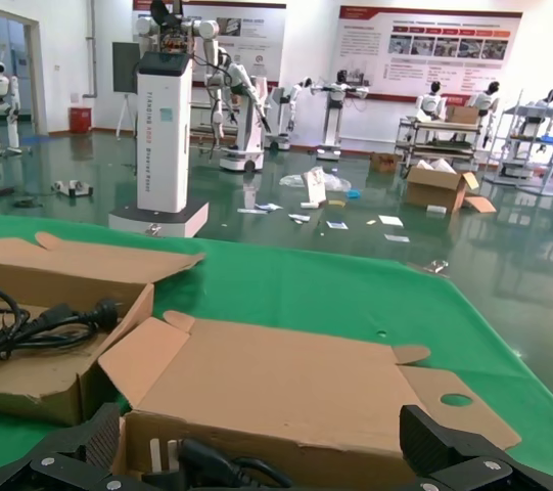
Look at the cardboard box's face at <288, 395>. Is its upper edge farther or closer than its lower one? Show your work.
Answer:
Normal (right, down, forward): (0.10, -0.99, -0.12)
Result: Farther.
